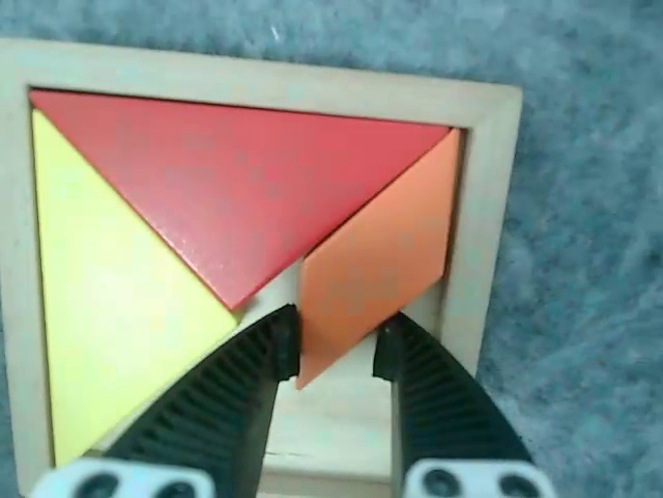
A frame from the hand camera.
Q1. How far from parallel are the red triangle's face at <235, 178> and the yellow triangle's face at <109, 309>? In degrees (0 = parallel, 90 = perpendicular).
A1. 2 degrees

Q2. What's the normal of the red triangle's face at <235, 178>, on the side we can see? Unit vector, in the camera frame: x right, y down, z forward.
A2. [-0.04, 0.22, -0.97]

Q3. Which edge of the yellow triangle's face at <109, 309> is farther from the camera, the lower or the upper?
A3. Lower

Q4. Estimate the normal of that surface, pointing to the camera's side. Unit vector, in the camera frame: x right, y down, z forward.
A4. [-0.04, 0.25, -0.97]

